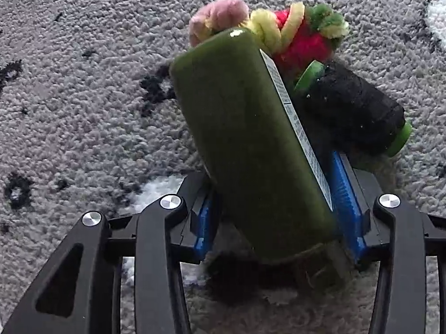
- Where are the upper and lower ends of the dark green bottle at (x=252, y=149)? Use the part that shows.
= (x=204, y=39) and (x=306, y=255)
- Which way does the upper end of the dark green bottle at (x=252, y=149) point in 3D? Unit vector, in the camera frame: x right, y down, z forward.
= (-0.42, -0.90, -0.09)
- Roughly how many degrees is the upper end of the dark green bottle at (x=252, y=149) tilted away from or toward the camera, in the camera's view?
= 6° toward
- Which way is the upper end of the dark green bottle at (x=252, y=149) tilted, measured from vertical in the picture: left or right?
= left
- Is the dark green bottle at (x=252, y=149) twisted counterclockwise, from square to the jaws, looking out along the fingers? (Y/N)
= Y
